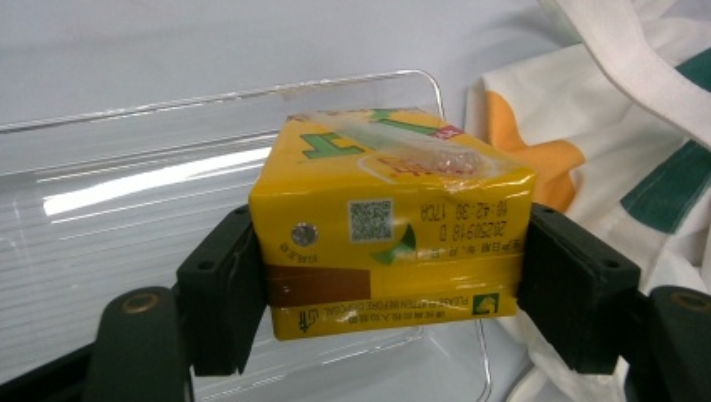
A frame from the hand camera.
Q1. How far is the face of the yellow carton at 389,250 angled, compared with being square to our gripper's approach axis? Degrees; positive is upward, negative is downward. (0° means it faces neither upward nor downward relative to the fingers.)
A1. -2

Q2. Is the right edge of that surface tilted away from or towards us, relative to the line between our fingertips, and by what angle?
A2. Away from us by 3°.

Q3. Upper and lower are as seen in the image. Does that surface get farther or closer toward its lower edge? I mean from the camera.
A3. Farther.

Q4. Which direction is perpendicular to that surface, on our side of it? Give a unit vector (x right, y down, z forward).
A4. [0.06, 0.34, -0.94]

